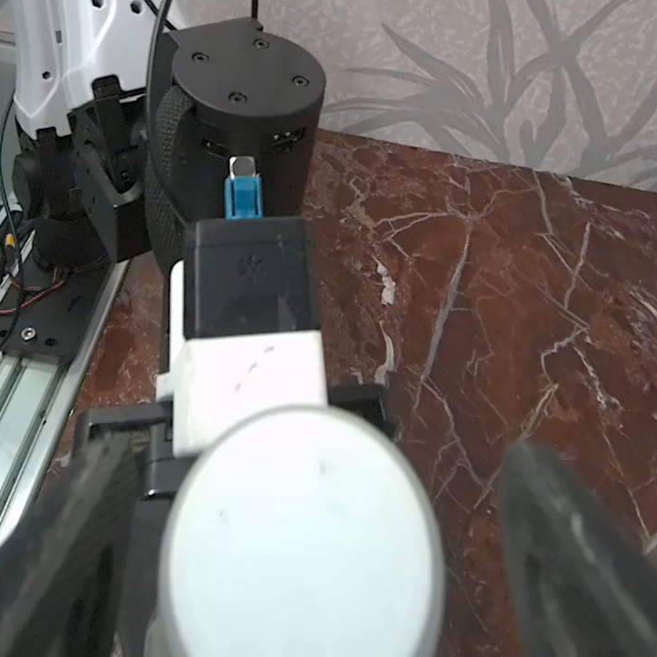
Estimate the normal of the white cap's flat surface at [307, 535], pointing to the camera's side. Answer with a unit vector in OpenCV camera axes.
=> (0.07, -0.52, -0.85)
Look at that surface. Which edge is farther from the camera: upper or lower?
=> upper
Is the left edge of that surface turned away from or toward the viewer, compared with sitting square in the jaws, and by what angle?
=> toward by 3°
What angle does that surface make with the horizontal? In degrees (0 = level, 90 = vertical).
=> 9°
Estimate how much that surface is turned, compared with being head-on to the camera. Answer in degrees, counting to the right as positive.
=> 3
